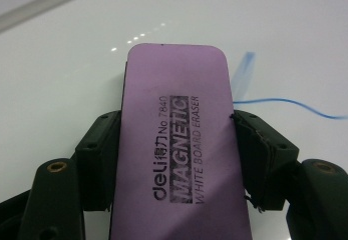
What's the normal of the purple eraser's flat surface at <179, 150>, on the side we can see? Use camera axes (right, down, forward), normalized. (0.10, -0.41, -0.91)
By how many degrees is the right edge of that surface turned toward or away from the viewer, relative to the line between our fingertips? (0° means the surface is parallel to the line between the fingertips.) away from the viewer by 1 deg
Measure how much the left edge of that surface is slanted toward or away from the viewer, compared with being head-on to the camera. toward the viewer by 7 deg
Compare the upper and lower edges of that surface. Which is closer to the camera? the lower edge
